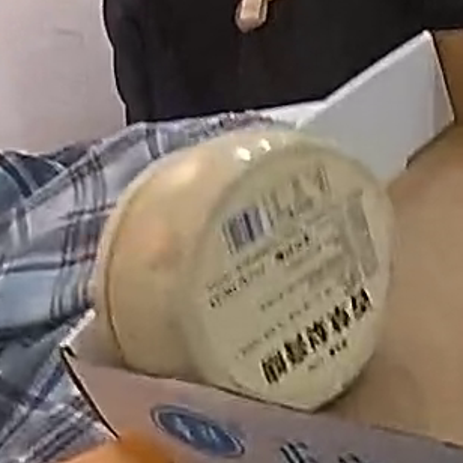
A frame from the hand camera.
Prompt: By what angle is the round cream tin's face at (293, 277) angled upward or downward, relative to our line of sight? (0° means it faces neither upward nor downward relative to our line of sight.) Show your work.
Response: Normal (right, down, forward): (0.53, 0.02, -0.85)
Result: down by 4°

